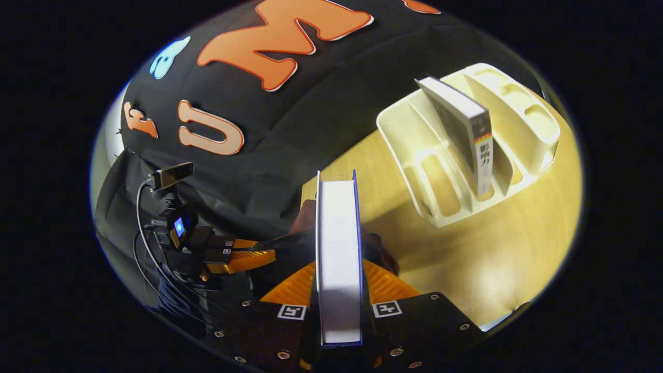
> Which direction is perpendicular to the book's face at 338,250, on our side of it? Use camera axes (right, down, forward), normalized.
[-0.03, -0.46, -0.89]
